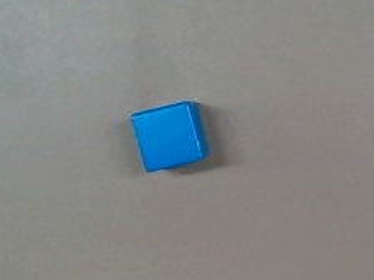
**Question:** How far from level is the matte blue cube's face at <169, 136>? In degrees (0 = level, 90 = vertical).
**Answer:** 1°.

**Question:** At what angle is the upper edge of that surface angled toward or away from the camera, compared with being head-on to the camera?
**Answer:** 4° toward the camera.

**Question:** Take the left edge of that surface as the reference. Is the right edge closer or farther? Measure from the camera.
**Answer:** Closer.

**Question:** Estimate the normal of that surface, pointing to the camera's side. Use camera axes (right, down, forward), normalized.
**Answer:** (-0.17, 0.07, -0.98)

